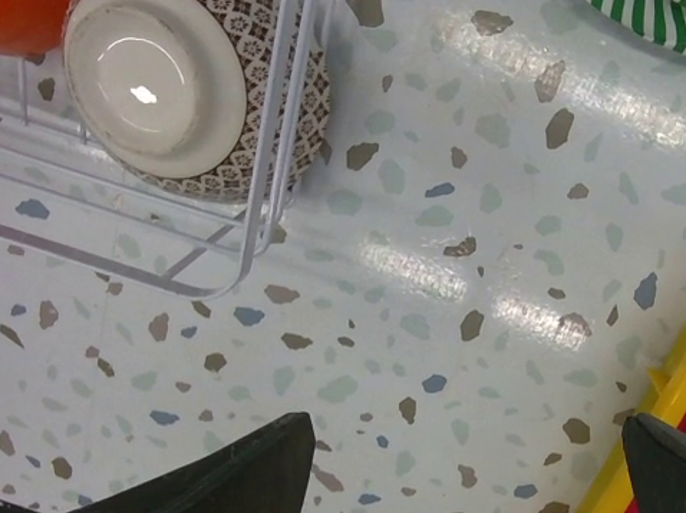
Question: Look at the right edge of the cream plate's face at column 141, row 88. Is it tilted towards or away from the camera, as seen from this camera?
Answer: towards

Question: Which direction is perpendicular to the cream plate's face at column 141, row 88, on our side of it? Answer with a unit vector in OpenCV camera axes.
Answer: x=-0.29, y=0.24, z=-0.93

